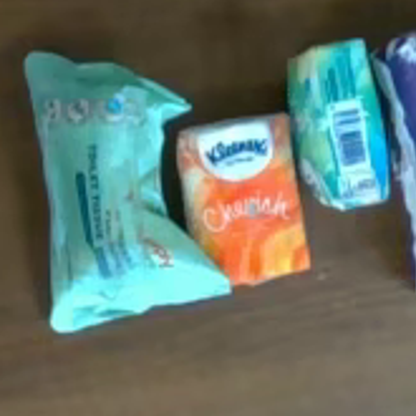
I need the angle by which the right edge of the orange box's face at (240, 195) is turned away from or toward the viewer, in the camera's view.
Away by 7°.
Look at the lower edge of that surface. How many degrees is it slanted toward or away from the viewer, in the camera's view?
Away by 4°.
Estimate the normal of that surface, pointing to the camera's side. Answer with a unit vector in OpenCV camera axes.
(0.08, 0.08, -0.99)
